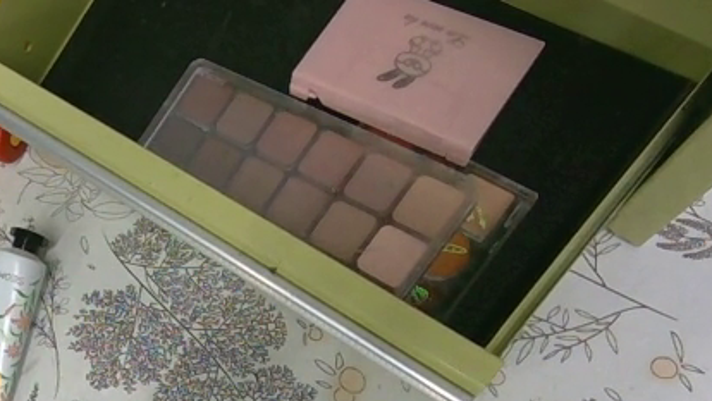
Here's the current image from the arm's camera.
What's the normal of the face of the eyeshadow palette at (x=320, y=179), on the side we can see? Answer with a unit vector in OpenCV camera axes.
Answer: (-0.13, -0.40, -0.91)
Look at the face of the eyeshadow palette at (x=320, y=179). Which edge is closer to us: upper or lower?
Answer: the lower edge
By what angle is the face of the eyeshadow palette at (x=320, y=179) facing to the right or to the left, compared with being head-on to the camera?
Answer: 11° to the left
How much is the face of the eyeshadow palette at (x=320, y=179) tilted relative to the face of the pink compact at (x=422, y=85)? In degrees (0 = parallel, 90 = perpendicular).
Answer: 16°
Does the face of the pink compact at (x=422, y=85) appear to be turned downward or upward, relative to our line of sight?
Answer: upward
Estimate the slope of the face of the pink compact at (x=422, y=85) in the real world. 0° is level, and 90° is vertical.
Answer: 11°
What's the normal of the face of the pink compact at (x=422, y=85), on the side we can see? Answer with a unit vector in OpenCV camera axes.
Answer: (0.11, -0.52, -0.84)
